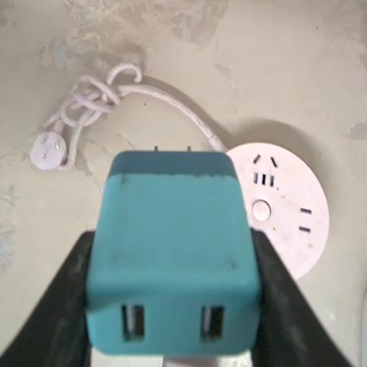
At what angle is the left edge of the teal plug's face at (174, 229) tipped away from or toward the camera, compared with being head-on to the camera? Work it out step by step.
Normal (right, down, forward): x=0.04, y=-0.72, z=-0.69
Result: toward the camera by 2 degrees
